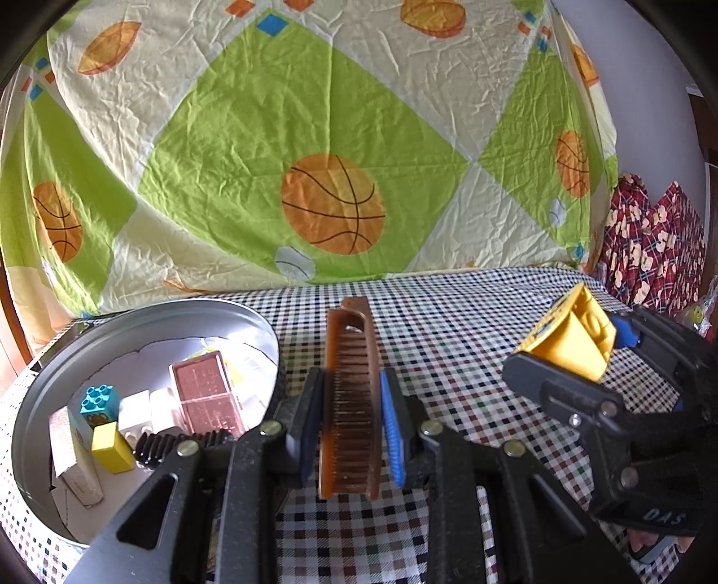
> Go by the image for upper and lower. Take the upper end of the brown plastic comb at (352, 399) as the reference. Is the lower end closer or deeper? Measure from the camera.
closer
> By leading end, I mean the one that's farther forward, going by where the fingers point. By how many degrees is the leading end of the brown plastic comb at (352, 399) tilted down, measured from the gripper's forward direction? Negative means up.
-42
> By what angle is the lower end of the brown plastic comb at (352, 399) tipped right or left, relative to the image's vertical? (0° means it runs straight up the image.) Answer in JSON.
{"direction": "right", "degrees": 1}
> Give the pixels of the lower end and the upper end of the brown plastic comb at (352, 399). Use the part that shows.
(354, 500) and (350, 296)
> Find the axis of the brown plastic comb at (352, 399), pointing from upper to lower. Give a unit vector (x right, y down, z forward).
[0.03, 0.81, -0.58]
